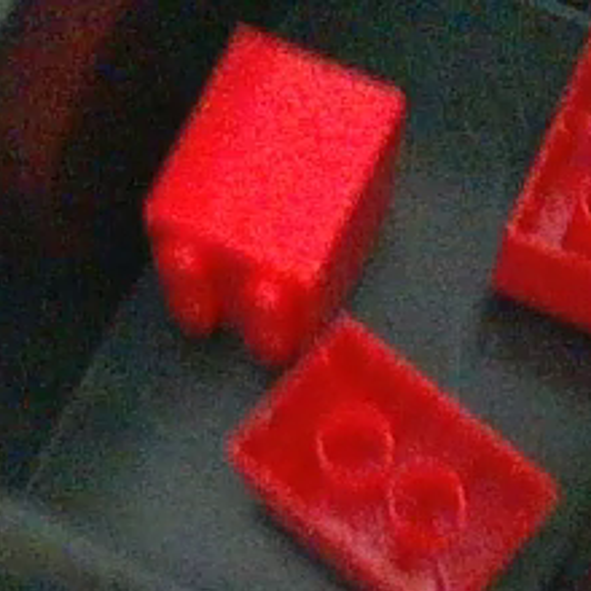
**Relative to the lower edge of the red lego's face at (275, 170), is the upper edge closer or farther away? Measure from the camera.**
farther away

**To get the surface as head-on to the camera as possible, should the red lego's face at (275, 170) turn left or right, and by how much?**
turn it 2 degrees right

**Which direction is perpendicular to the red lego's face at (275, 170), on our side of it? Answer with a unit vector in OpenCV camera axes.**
[-0.02, -0.44, -0.90]

